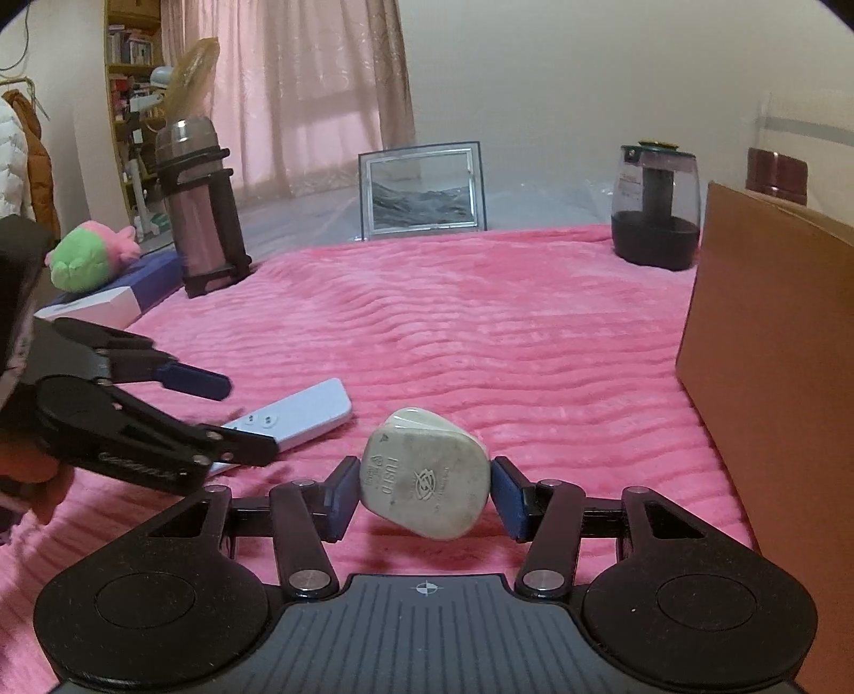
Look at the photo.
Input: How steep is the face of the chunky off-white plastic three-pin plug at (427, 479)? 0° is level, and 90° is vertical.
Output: 54 degrees
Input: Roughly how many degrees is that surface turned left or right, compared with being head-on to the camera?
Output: 8 degrees left
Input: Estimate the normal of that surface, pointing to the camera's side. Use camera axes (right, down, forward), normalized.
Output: (-0.14, -0.09, -0.99)
